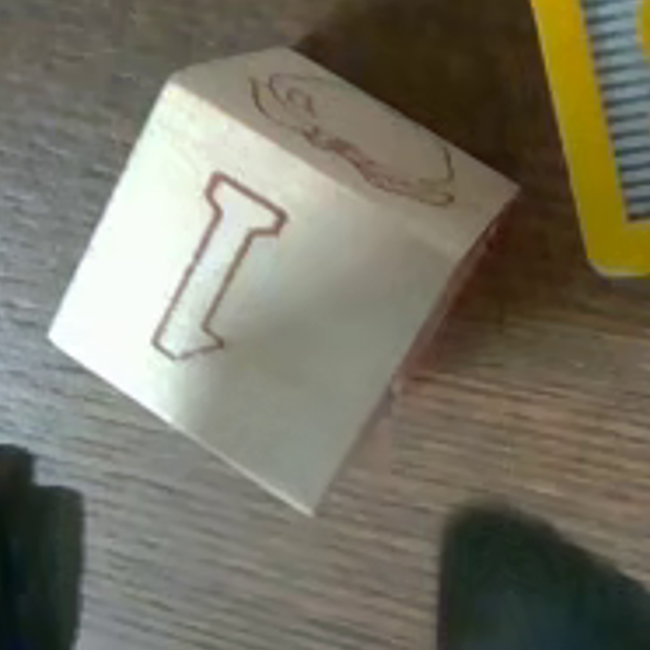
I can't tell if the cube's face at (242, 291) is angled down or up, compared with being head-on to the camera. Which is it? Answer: down
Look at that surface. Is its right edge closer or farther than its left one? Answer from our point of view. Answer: closer
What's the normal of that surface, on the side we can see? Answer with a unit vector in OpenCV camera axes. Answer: x=-0.31, y=0.29, z=-0.91
